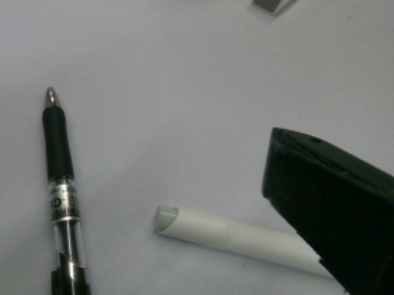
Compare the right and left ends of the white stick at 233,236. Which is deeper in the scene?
right
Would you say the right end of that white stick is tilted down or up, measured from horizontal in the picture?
down
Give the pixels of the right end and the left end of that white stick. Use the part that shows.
332,262 and 154,216
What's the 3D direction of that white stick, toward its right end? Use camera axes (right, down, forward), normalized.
(0.94, 0.22, 0.25)
